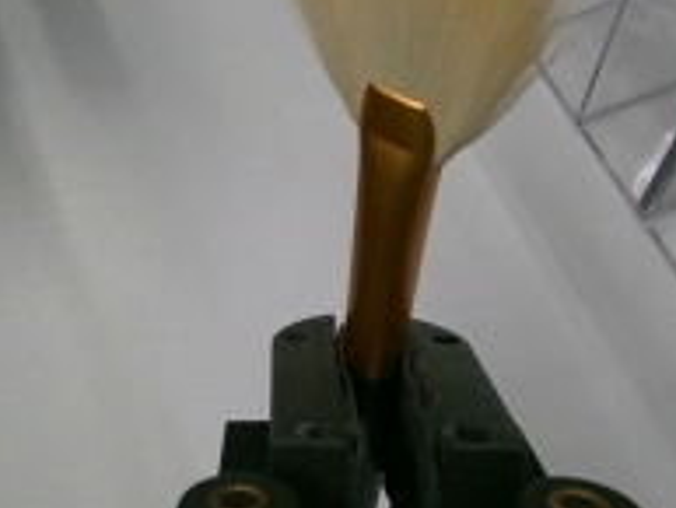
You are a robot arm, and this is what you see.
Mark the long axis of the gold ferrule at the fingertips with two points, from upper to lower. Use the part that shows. (404, 87) and (375, 379)
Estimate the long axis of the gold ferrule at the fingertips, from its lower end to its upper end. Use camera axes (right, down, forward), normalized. x=0.05, y=-0.91, z=-0.41
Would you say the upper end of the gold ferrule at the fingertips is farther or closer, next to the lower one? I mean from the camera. closer
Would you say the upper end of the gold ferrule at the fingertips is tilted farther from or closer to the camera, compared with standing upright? farther
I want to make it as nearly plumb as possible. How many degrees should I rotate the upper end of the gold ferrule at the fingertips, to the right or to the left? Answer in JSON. {"turn": "left", "degrees": 5}
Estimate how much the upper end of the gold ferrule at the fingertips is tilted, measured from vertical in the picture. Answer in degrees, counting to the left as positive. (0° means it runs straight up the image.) -6
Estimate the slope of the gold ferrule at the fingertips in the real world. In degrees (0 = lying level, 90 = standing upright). 51 deg
